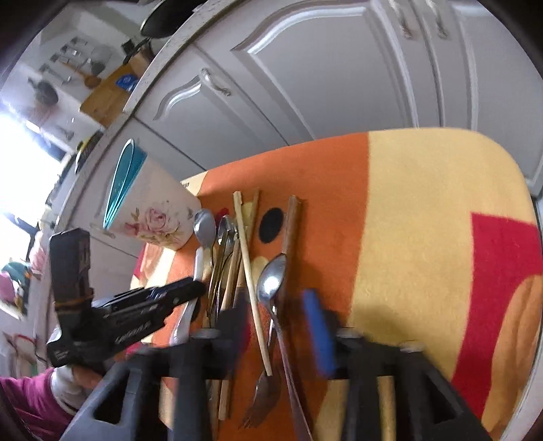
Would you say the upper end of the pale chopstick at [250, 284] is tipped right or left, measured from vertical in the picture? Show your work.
Ends: upper [236, 191]; lower [269, 376]
Result: left
